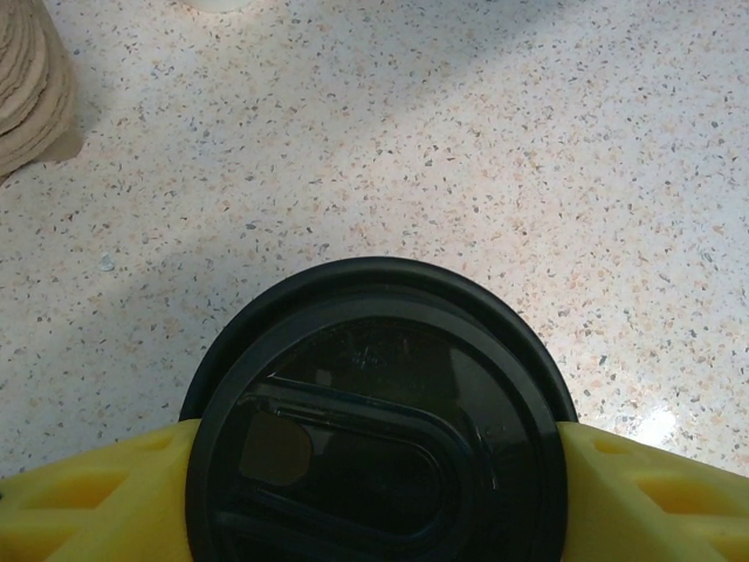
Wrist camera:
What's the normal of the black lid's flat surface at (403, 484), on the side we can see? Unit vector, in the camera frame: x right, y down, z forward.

x=-0.01, y=-0.11, z=-0.99

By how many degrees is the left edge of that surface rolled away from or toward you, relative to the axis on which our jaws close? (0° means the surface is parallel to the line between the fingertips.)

Toward by 1°.

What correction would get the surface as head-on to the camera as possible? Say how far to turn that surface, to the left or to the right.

Turn it left by 3°.

